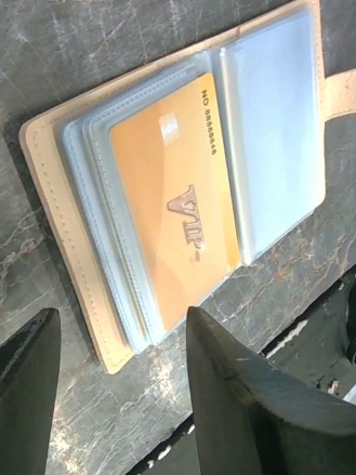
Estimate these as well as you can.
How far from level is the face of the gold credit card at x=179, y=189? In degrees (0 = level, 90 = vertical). 2 deg
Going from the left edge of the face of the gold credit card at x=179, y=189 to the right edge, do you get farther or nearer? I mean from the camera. farther
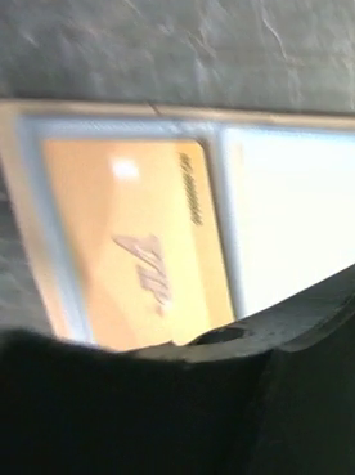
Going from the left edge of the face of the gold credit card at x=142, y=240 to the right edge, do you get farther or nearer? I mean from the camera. nearer
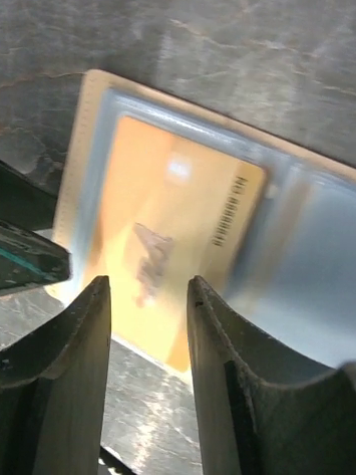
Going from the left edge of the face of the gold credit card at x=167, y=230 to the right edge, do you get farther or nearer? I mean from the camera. nearer
